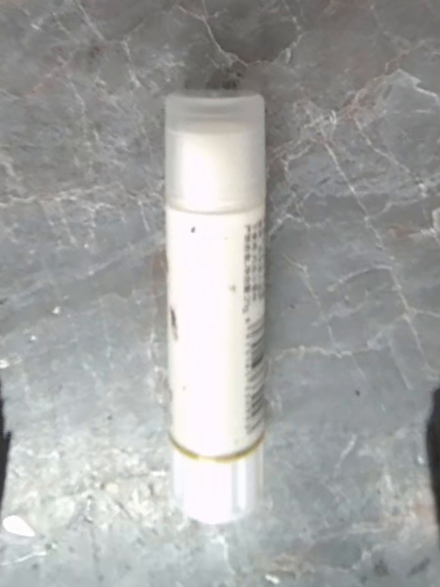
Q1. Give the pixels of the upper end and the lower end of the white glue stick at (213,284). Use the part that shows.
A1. (209,92) and (218,523)

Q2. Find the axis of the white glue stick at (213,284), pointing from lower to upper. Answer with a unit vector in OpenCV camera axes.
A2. (-0.03, -0.92, -0.38)

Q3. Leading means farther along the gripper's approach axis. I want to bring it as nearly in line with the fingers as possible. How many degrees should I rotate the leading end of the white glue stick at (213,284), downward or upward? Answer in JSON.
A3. {"turn": "down", "degrees": 66}

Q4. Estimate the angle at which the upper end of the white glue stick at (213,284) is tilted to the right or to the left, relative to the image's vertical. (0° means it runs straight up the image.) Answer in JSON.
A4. {"direction": "left", "degrees": 1}

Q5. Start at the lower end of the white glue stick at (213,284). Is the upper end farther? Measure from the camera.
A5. no

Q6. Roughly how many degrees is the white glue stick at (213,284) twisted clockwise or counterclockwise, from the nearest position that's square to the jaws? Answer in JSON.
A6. {"direction": "CCW", "degrees": 1}

